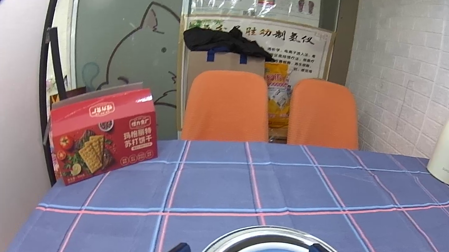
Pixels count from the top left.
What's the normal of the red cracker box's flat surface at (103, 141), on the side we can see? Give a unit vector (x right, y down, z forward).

(0.56, 0.26, -0.79)

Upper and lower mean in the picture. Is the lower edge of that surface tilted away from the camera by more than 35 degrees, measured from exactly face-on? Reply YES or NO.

NO

